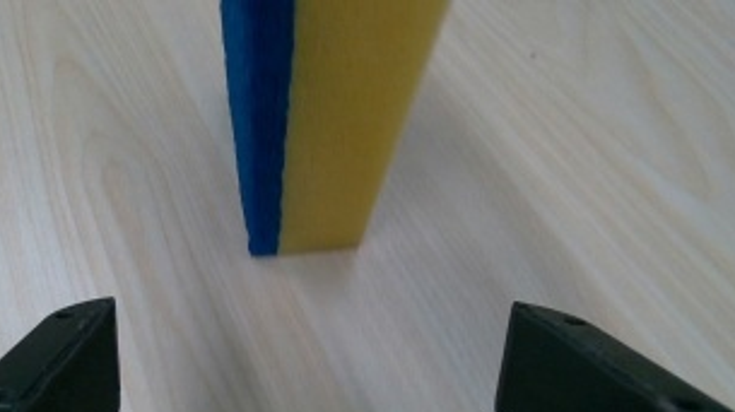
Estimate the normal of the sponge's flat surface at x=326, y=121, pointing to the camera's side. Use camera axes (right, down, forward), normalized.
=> (0.16, 0.83, -0.54)
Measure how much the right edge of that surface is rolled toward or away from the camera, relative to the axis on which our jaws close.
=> Away by 3°
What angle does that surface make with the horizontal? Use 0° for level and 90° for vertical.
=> 85°
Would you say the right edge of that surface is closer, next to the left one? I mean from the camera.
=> No
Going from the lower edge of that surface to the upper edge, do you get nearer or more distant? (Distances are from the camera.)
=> Nearer
